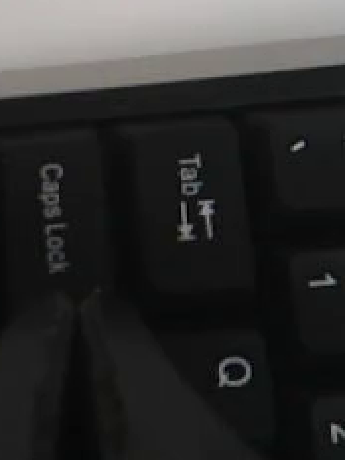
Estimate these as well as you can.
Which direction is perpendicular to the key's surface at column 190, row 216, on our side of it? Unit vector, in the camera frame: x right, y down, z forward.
(0.08, -0.21, -0.97)
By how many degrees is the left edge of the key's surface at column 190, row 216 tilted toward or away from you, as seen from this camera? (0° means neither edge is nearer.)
Toward me by 6°
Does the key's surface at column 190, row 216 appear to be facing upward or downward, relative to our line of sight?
Upward
